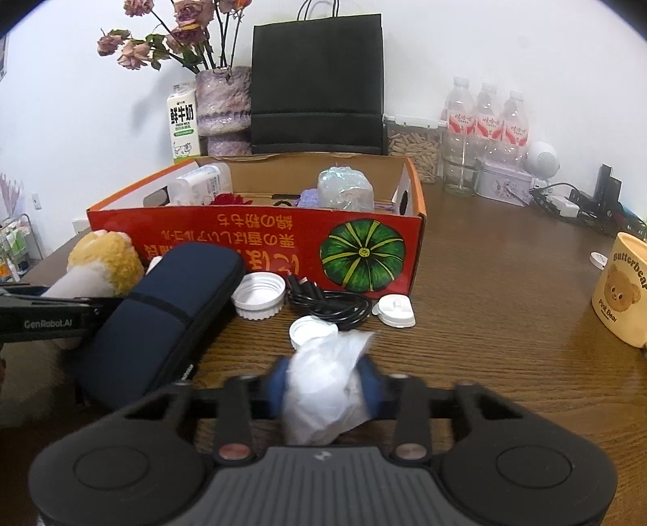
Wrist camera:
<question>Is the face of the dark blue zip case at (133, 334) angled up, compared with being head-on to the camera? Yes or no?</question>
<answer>yes</answer>
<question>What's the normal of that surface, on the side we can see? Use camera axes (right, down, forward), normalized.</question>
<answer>x=0.00, y=-0.75, z=-0.67</answer>
